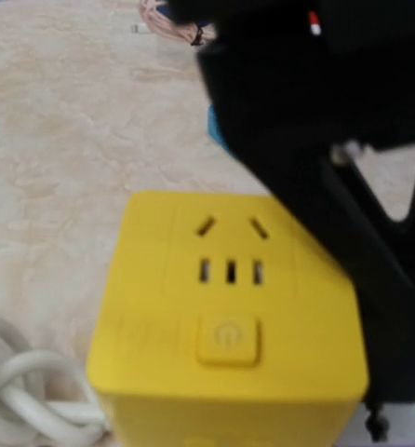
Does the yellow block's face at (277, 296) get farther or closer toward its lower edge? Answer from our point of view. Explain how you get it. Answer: Normal (right, down, forward): [-0.01, -0.70, -0.71]
Result: closer
